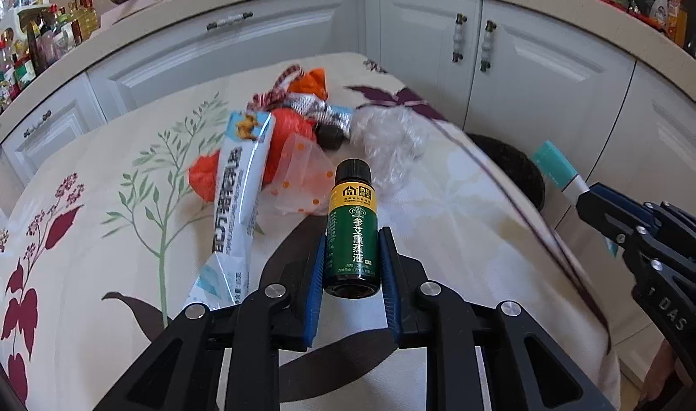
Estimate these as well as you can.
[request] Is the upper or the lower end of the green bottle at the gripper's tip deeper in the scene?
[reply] upper
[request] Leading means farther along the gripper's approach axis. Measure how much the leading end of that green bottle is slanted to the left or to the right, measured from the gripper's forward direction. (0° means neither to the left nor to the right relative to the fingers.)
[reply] 1 degree right
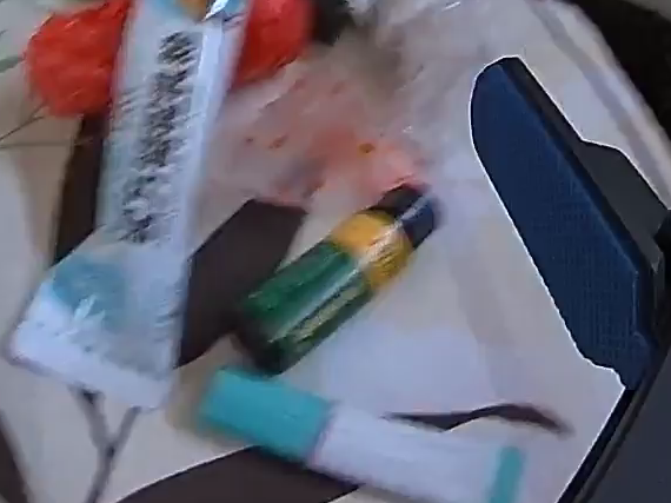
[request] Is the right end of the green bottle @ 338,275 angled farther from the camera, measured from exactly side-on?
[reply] yes
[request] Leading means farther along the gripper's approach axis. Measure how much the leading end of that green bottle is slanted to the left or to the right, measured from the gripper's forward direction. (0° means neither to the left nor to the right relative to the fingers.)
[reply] 53 degrees right
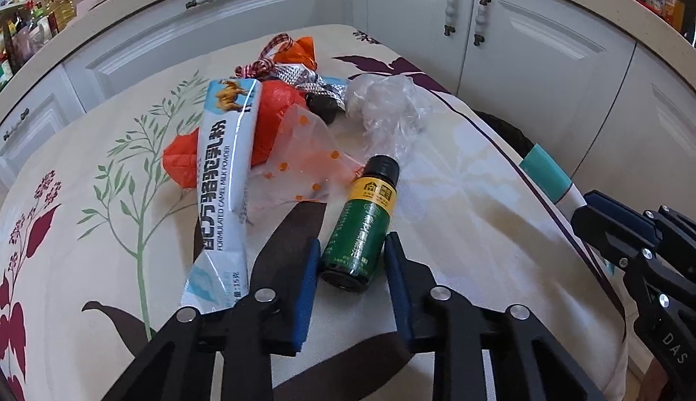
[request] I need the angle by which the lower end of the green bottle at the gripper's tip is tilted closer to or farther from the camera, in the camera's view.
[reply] 34 degrees closer
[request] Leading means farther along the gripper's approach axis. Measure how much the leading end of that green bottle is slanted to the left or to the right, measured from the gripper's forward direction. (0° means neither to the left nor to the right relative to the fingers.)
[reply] 21 degrees right
